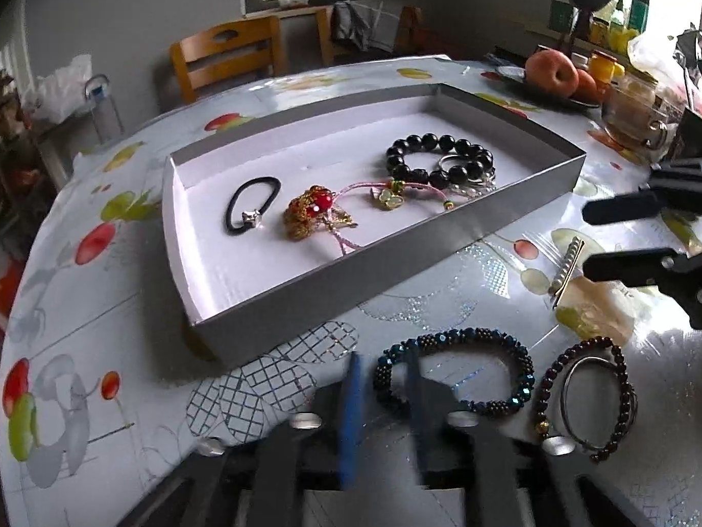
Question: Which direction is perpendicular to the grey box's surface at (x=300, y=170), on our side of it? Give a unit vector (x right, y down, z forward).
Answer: x=-0.06, y=-0.68, z=-0.73

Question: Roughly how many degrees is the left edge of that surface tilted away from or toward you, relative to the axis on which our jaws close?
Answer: 0 degrees.

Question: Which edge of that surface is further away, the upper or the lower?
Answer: The upper edge.

